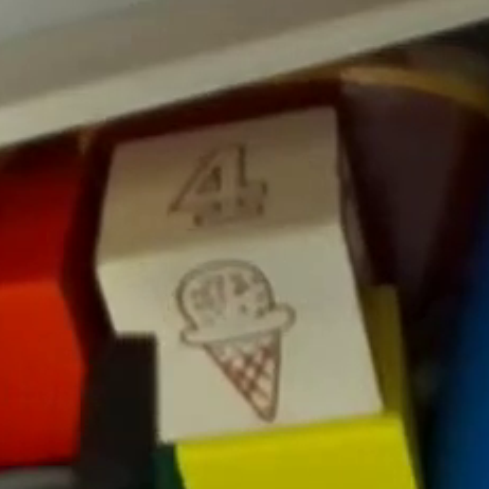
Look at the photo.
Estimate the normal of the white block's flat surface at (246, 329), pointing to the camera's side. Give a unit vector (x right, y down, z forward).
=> [0.00, 0.46, -0.89]
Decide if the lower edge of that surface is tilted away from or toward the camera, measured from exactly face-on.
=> away
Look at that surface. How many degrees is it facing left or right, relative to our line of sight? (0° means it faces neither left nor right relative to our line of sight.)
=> 0 deg
